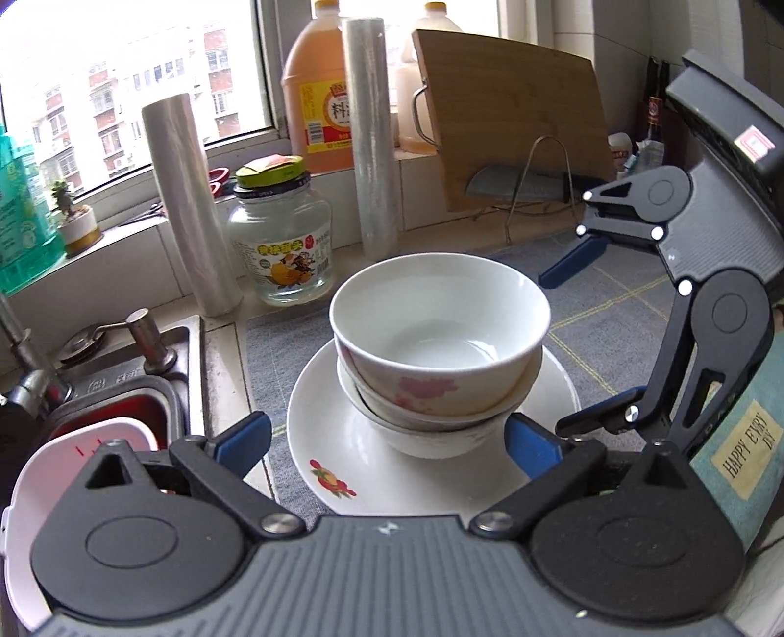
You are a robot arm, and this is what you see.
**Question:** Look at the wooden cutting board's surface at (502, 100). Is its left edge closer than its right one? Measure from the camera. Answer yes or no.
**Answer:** yes

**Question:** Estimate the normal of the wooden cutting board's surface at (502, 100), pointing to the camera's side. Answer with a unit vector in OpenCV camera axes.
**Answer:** (0.36, 0.25, -0.90)

